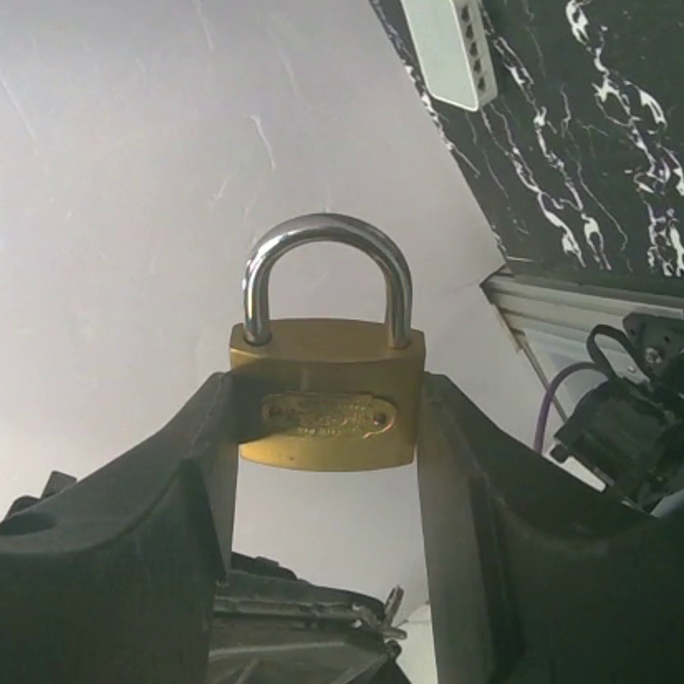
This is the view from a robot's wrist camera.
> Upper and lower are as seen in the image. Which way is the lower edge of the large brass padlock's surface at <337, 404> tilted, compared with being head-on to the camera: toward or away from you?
Away from me
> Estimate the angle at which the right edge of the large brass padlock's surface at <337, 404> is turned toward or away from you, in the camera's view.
1° toward me
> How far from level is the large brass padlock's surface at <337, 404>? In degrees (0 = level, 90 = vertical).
63°
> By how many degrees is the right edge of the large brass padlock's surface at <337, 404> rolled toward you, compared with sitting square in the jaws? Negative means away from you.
2
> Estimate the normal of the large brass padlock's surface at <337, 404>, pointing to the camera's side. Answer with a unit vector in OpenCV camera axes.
[-0.01, 0.47, -0.88]
